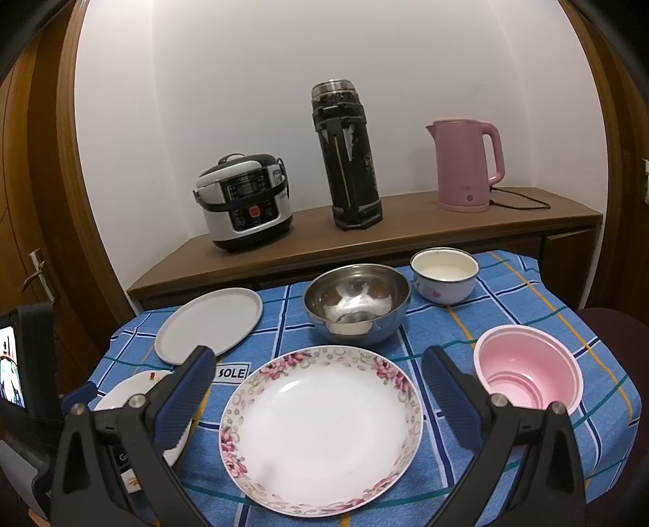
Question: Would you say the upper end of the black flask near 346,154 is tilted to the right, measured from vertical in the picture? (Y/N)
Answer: N

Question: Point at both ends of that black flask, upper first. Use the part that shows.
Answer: 329,80 and 360,229

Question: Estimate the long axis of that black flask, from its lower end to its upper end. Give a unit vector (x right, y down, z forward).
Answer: [-0.20, -0.90, -0.39]

